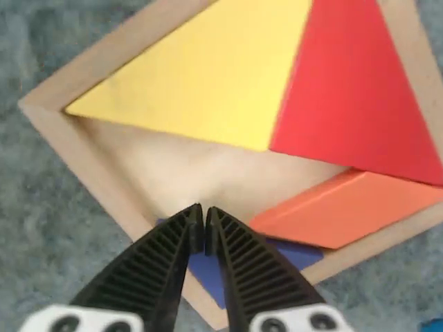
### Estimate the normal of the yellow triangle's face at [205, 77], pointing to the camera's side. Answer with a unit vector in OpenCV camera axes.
(-0.02, 0.33, -0.94)

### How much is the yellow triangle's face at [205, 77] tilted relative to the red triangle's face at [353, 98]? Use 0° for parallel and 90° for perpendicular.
1 deg

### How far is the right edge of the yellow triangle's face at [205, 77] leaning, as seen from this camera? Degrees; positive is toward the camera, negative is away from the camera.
4

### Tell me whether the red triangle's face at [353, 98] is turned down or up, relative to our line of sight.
Down

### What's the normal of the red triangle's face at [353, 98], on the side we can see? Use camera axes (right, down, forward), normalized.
(0.01, 0.34, -0.94)

